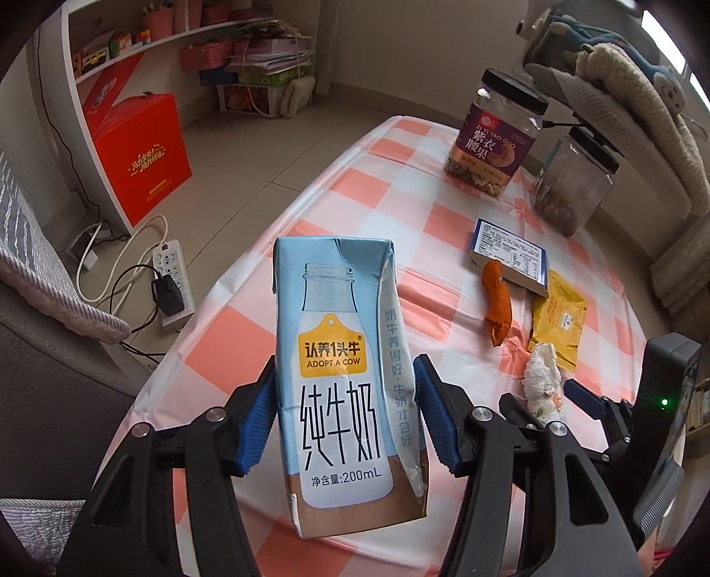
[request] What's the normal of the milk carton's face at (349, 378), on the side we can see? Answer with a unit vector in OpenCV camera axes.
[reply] x=0.22, y=-0.42, z=-0.88
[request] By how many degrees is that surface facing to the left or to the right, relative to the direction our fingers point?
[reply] 14° to the right
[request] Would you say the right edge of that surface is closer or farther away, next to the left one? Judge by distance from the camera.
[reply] farther away
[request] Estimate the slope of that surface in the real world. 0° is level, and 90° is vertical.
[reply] 8°
